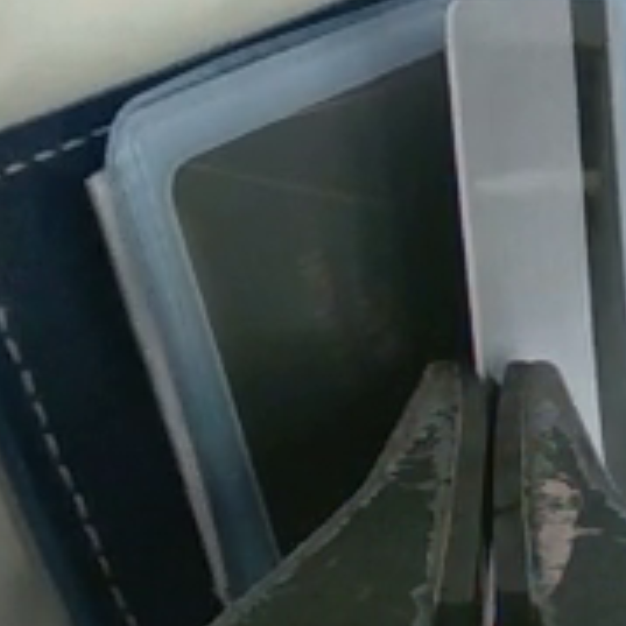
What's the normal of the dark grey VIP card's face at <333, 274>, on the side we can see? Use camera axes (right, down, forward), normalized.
(0.66, -0.06, -0.75)
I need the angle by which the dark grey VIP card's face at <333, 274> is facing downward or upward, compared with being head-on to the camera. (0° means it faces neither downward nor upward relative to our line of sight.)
Up by 6 degrees.
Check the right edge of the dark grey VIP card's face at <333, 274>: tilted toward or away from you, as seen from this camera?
Away.
